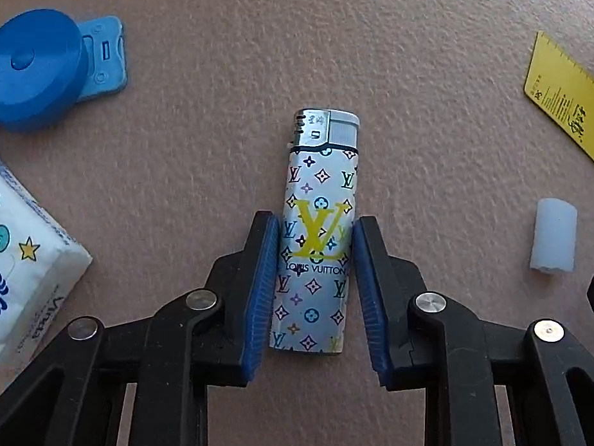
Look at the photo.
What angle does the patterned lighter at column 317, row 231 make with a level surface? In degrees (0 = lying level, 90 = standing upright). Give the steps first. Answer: Ends: lower column 306, row 352; upper column 327, row 109
Axis, upper to lower (right, down, forward): [-0.10, 0.98, -0.17]
Up: [0.11, -0.16, -0.98]
Result: 0°
